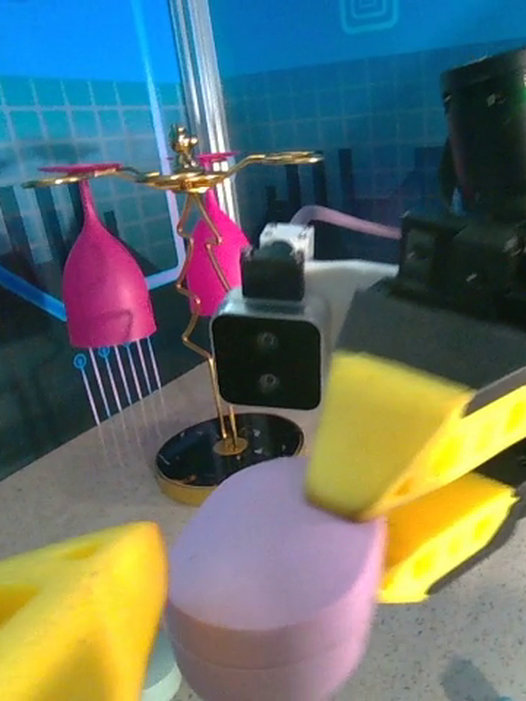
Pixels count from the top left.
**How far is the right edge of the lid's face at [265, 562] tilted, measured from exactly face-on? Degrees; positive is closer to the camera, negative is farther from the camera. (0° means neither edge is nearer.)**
3

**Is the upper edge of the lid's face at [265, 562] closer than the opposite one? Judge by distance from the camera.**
No

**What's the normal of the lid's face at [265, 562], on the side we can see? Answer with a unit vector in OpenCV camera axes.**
x=-0.01, y=-0.92, z=-0.38

